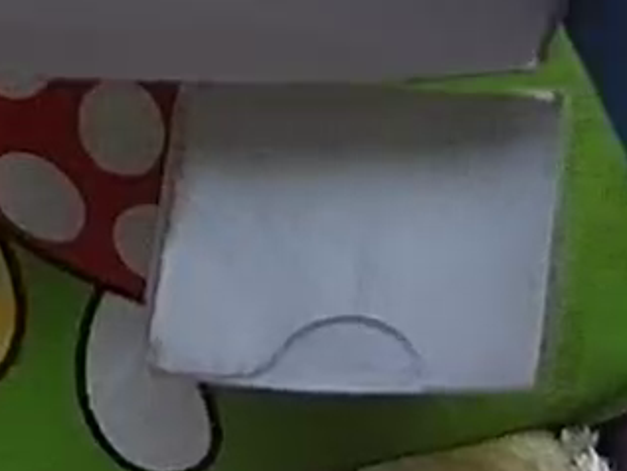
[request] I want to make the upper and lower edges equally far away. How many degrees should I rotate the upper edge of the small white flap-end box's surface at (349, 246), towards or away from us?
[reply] Turn it away from us by 3 degrees
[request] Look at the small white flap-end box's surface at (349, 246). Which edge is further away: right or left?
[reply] The right edge
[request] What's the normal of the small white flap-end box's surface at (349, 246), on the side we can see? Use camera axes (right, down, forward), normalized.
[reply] [0.12, 0.05, -0.99]
